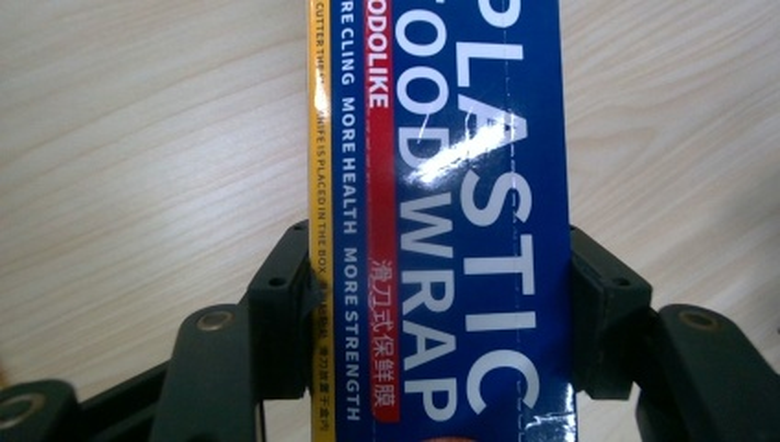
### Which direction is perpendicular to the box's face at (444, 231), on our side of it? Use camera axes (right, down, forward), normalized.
(0.06, -0.08, -1.00)

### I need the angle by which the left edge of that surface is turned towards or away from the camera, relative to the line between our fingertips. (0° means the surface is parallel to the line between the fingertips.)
4 deg towards.

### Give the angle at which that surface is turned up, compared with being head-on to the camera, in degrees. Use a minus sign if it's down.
3

